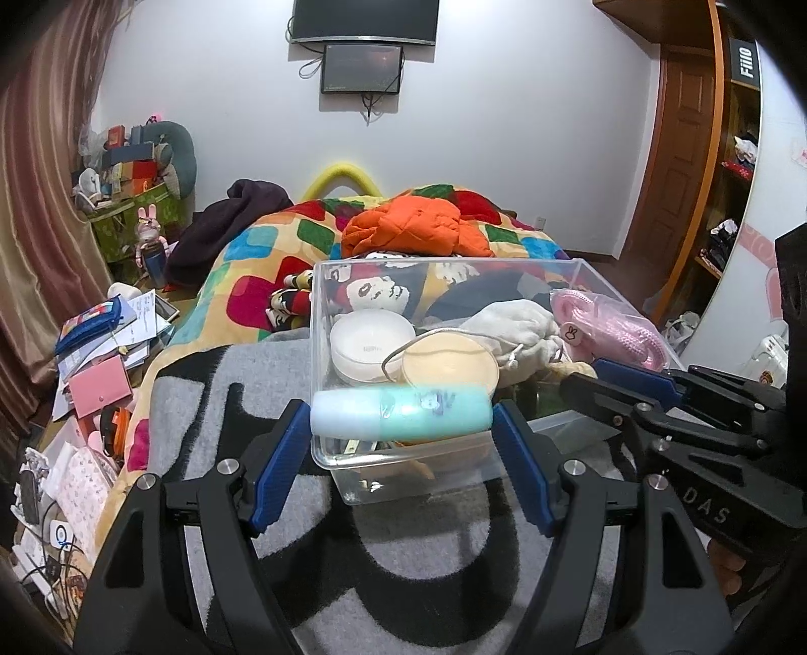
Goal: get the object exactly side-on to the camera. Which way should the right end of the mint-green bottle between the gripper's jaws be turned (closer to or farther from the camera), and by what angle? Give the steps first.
Ends: right (492, 410); left (310, 414)
Axis, left to right (right, down, forward): x=1.00, y=0.00, z=0.08
Result: Turn it 4° closer to the camera.
